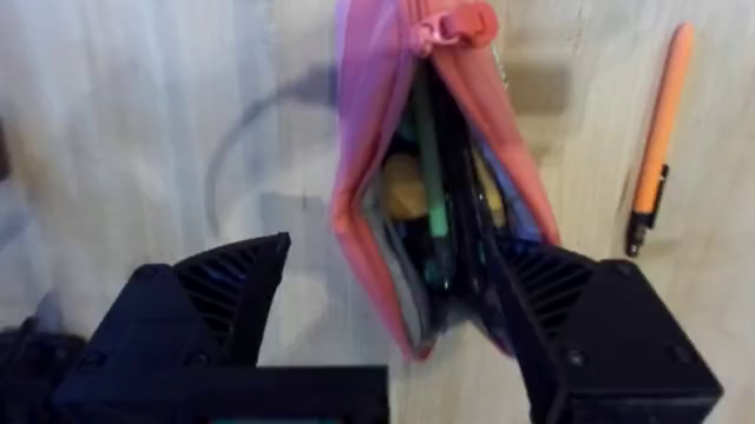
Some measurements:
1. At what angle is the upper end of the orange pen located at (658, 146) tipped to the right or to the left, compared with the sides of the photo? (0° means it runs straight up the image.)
12° right
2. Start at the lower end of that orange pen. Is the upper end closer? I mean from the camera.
Yes
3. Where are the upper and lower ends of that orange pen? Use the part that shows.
(685, 24) and (634, 256)
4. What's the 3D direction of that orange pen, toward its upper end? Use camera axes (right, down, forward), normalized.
(0.01, -0.94, -0.33)
